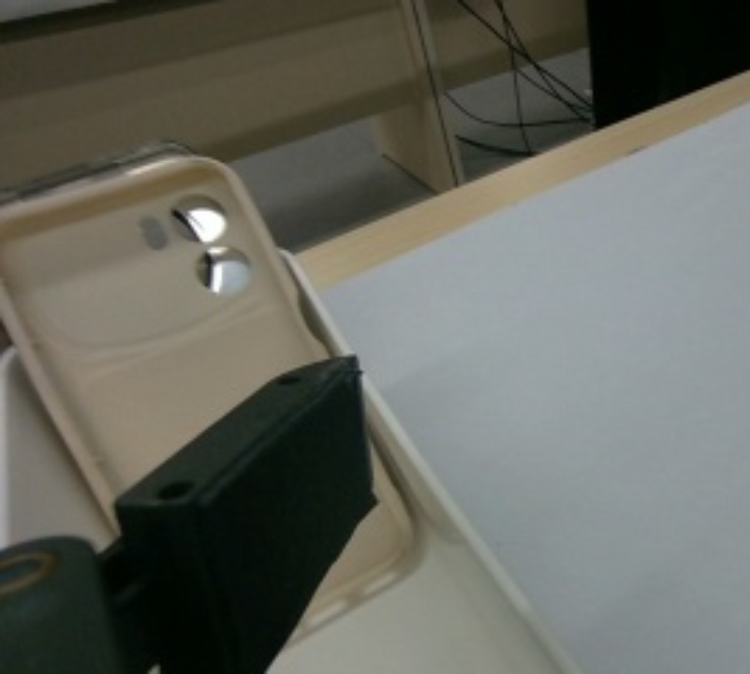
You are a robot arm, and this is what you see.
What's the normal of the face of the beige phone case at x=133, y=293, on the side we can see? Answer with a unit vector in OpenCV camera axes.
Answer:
[0.07, -0.02, -1.00]
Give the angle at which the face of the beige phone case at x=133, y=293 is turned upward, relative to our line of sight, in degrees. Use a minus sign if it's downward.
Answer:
5
